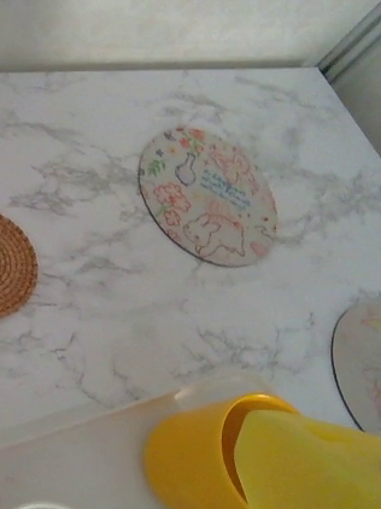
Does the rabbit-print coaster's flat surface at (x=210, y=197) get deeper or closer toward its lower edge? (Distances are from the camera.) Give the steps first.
Normal (right, down, forward): x=0.56, y=-0.46, z=-0.69
Result: Closer.

